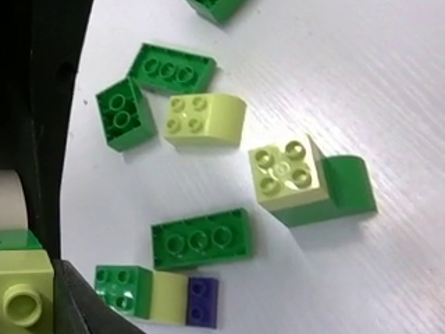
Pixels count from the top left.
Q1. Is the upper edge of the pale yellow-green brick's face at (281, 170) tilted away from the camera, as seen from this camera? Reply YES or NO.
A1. YES

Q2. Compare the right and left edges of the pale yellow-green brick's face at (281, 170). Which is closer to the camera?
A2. Right.

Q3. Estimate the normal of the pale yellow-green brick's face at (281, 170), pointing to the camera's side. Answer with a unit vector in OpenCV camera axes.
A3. (-0.37, -0.30, -0.88)

